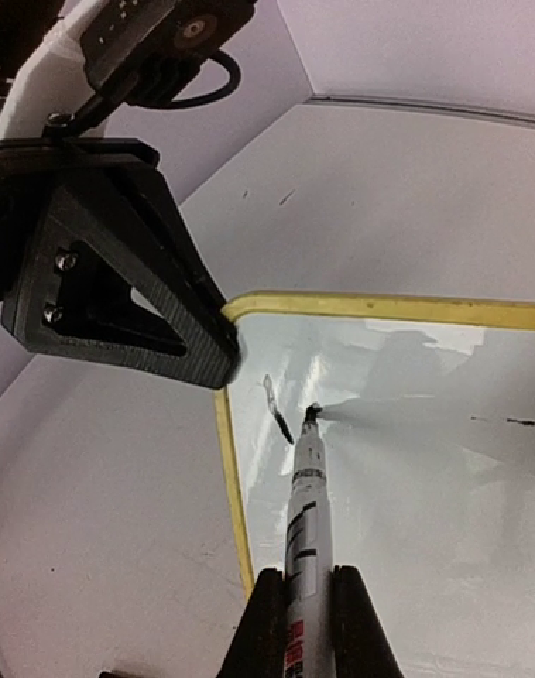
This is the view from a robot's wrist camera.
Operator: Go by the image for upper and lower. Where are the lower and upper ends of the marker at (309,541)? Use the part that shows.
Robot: (307,677) and (310,404)
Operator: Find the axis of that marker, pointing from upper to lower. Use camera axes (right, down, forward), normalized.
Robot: x=-0.09, y=0.43, z=-0.90
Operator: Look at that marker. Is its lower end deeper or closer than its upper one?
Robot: closer
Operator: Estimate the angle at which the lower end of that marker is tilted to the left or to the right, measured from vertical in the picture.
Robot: to the left by 1°
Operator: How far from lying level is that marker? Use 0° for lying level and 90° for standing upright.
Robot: 25°
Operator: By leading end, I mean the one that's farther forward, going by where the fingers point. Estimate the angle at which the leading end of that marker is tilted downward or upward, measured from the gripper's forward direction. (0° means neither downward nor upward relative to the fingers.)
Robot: downward by 1°
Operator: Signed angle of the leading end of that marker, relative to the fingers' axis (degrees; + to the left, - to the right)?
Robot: 0
